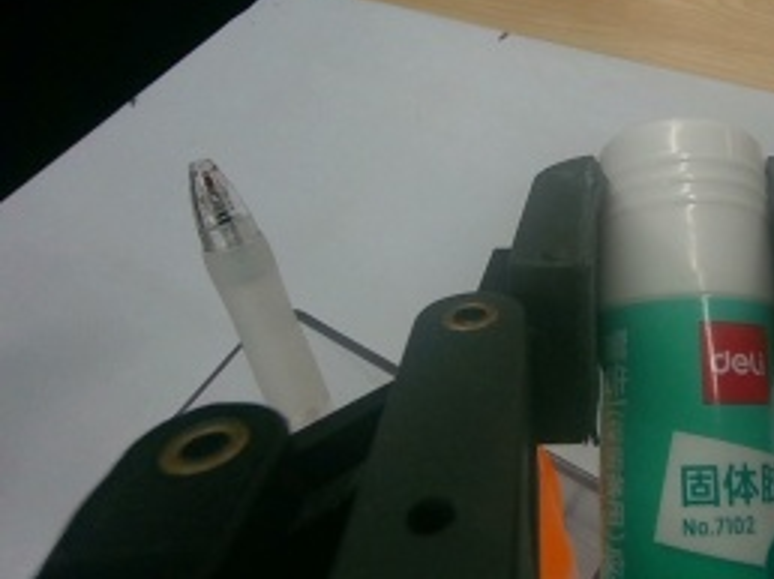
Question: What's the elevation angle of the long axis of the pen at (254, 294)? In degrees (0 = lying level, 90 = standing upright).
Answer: 58°

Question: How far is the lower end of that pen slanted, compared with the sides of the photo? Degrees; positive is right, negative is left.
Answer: 23

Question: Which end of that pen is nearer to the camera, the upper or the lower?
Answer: Upper

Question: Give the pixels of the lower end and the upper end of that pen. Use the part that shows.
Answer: (309, 423) and (197, 161)

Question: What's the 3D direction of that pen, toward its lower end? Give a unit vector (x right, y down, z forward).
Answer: (0.30, 0.89, 0.35)

